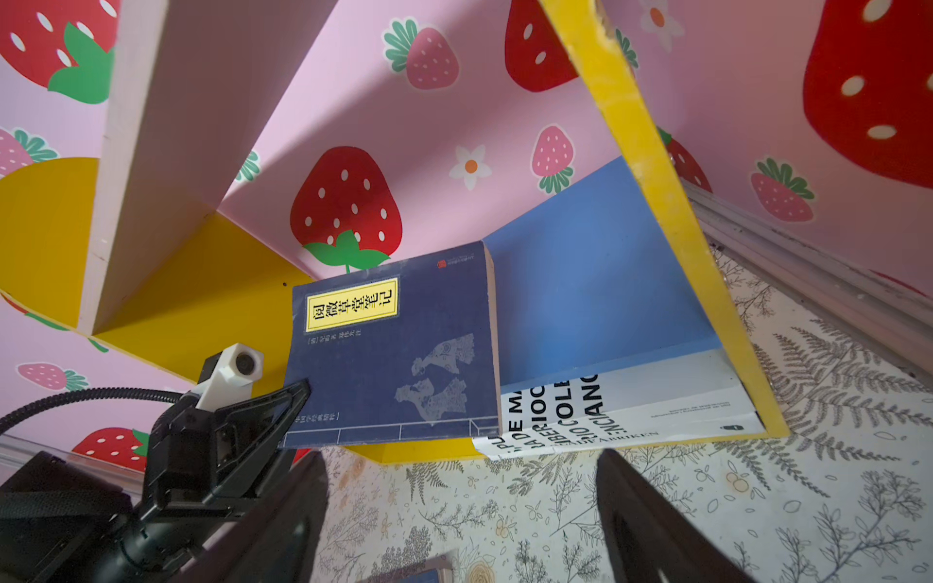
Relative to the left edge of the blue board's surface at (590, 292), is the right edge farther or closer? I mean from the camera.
closer
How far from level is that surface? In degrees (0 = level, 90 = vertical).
3°
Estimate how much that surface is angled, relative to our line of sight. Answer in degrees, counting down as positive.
-40
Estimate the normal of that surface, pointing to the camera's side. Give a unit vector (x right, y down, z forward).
(-0.62, -0.60, -0.52)
